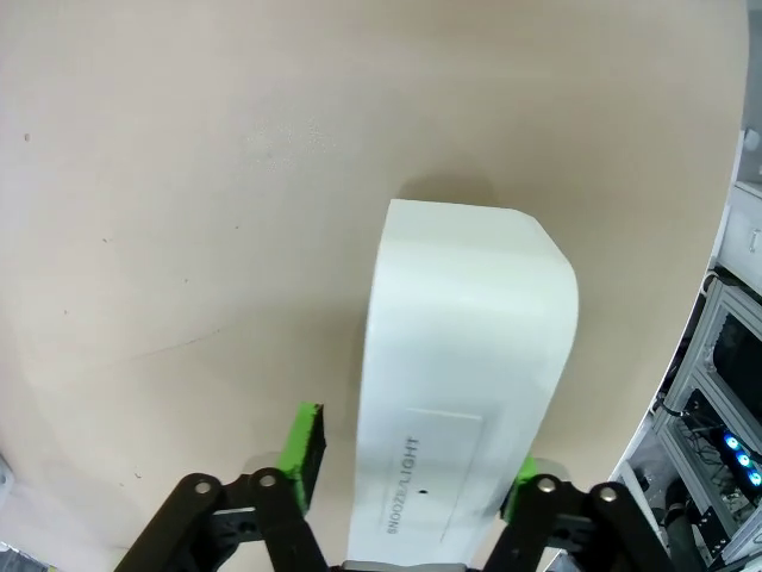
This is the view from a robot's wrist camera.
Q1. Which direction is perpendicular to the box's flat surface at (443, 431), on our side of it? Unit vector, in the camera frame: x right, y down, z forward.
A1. x=-0.08, y=0.41, z=-0.91

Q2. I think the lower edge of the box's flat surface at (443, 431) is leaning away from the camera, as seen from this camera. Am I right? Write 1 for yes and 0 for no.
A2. 1

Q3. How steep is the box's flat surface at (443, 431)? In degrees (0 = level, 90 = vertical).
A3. 4 deg

